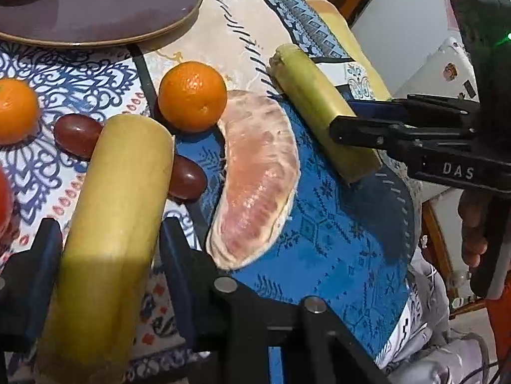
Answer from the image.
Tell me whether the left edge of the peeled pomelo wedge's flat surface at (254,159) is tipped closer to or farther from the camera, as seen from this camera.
Closer
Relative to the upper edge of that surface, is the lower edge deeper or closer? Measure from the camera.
Closer
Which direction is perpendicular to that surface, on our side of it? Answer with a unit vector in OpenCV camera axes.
(0.19, -0.43, -0.88)
